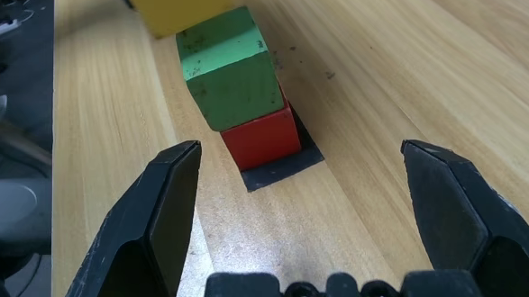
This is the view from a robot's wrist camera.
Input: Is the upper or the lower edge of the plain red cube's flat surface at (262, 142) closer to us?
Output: upper
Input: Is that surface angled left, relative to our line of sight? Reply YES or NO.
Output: NO
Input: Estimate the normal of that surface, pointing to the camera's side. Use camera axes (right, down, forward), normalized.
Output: [0.25, 0.72, -0.65]
